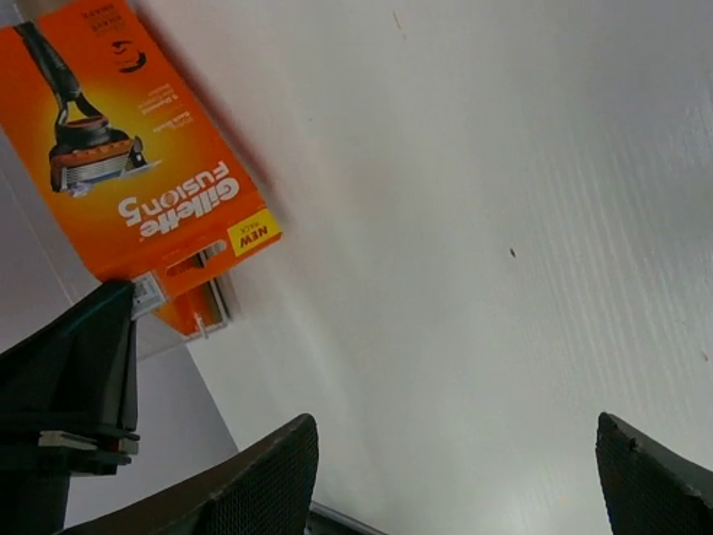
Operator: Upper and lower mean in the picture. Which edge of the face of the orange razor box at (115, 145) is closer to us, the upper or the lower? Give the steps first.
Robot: Normal (right, down, forward): [-0.11, -0.41, -0.91]
Result: lower
